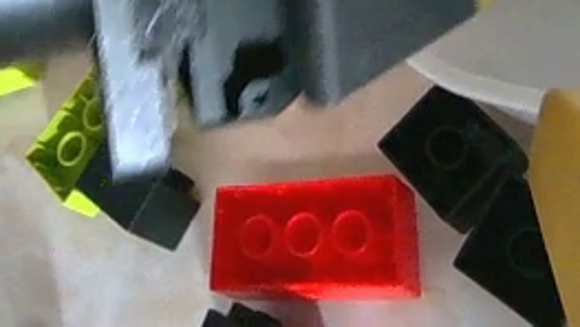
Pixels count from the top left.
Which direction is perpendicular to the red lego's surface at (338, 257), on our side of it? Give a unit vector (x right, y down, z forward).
(-0.45, -0.26, -0.85)
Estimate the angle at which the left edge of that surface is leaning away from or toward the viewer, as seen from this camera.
away by 25°
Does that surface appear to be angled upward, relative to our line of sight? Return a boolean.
true
